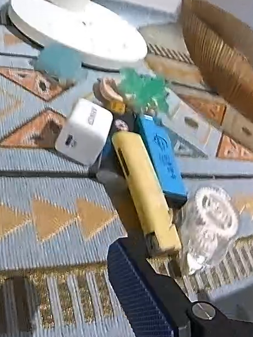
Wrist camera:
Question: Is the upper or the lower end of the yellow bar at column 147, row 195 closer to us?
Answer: The lower end.

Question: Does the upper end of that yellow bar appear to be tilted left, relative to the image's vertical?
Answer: Yes.

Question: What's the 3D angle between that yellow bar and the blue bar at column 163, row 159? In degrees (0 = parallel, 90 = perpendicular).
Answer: 18 deg.

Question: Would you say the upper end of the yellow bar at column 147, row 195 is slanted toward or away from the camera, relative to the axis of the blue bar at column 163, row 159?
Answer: Toward the camera.

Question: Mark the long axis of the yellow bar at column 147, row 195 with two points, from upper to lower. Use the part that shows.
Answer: column 121, row 130 and column 169, row 261

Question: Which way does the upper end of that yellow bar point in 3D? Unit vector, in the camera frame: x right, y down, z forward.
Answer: (-0.35, -0.87, 0.35)

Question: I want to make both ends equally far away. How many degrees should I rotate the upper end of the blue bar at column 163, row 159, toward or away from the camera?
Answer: Turn it toward the camera by 38 deg.

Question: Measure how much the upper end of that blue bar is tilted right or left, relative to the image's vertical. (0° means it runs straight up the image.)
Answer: Left by 21 deg.

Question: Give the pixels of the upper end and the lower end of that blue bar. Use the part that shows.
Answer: column 144, row 112 and column 180, row 205

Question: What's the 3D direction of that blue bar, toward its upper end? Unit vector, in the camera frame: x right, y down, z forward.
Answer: (-0.23, -0.76, 0.61)

